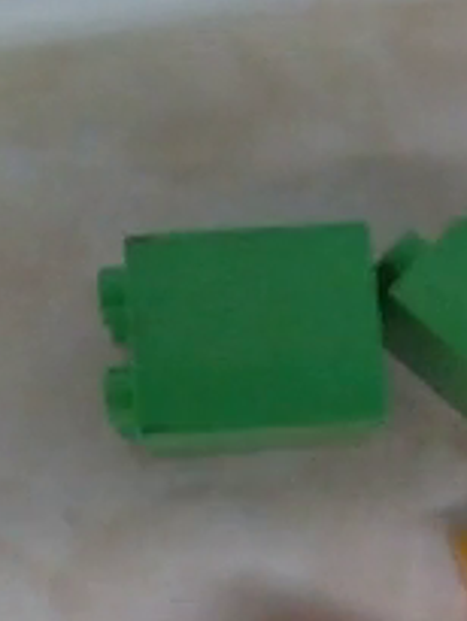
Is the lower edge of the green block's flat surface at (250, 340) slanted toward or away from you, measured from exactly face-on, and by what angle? toward by 11 degrees
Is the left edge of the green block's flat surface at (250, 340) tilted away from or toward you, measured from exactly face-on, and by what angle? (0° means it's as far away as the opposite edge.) 0 degrees
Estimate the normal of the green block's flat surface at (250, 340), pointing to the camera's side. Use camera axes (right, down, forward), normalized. x=-0.02, y=-0.21, z=-0.98
